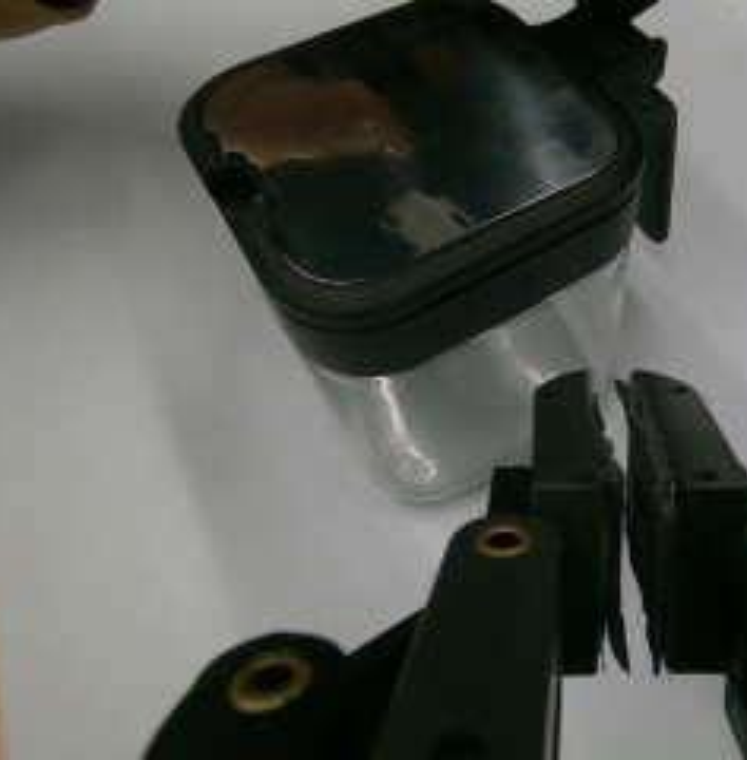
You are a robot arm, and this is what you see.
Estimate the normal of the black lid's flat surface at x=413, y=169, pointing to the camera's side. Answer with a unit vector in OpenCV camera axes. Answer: x=-0.22, y=-0.49, z=-0.85
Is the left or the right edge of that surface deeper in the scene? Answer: Left.
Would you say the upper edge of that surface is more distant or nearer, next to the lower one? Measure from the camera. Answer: More distant.
